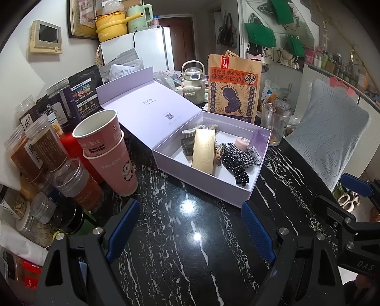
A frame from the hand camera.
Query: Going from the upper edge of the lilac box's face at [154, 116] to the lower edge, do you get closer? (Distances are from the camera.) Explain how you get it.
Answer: Normal (right, down, forward): [0.29, -0.53, -0.80]
Result: yes
